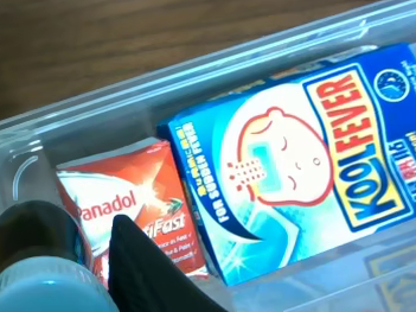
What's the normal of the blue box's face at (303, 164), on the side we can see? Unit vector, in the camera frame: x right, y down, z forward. [0.41, -0.08, -0.91]
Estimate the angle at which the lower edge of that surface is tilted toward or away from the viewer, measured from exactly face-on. 5° toward
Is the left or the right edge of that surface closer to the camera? left
